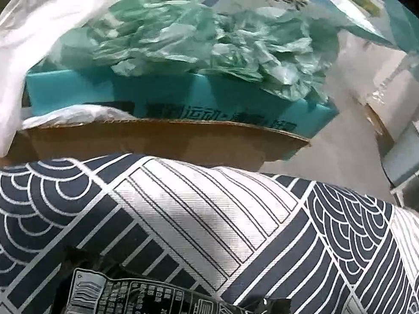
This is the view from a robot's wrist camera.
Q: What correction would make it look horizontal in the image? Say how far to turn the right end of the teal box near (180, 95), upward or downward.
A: turn it up by 7 degrees
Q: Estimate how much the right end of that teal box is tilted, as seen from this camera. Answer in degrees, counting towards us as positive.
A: -25
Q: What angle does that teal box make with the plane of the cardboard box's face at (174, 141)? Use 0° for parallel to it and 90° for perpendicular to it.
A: 1 degree
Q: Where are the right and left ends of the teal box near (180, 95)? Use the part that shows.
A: (332, 135) and (22, 99)
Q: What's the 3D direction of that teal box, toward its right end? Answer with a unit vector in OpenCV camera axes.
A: x=0.90, y=0.07, z=0.43
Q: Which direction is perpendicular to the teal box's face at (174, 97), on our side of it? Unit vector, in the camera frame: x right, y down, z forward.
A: x=0.22, y=0.78, z=-0.59
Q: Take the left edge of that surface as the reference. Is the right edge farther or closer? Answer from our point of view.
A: farther
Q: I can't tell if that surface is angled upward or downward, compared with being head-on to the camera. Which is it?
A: down
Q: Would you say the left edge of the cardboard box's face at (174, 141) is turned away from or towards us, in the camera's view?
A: towards
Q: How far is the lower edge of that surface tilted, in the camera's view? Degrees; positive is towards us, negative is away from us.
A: -45
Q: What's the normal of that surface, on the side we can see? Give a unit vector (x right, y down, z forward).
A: x=0.26, y=0.74, z=-0.62
